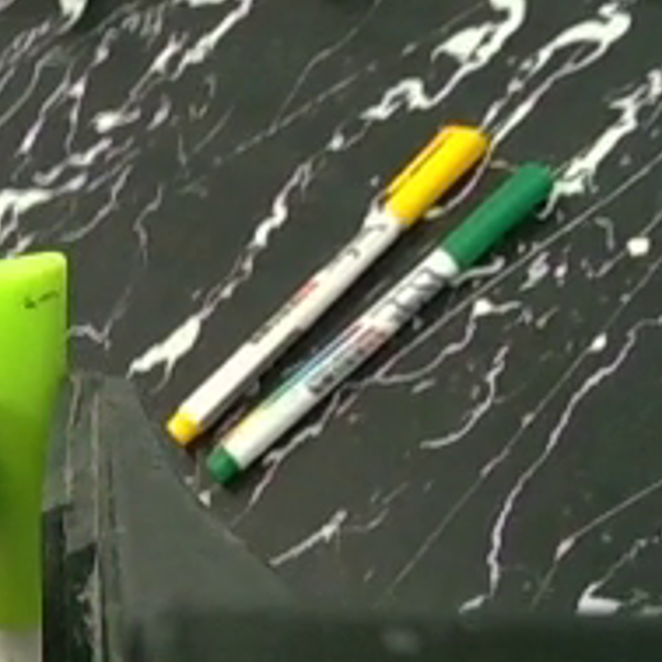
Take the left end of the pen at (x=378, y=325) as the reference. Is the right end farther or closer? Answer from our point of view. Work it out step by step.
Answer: Ends: right (x=549, y=171); left (x=211, y=474)
Axis, left to right (right, down, forward): [0.73, -0.66, 0.19]
Result: Farther.
